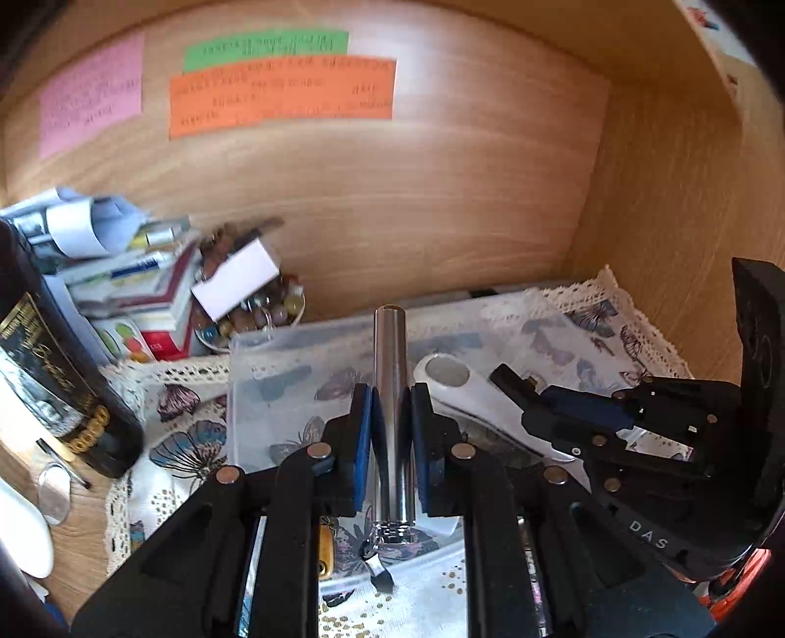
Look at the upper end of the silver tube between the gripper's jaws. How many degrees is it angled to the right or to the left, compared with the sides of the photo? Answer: 2 degrees to the left.
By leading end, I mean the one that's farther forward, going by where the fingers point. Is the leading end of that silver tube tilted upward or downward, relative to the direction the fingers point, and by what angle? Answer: 39 degrees upward.
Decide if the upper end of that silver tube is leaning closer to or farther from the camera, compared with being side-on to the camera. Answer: Farther from the camera.
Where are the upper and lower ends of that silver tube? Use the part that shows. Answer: (388, 305) and (396, 543)
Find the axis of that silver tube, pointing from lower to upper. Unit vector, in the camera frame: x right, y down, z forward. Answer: (-0.03, -0.82, 0.58)
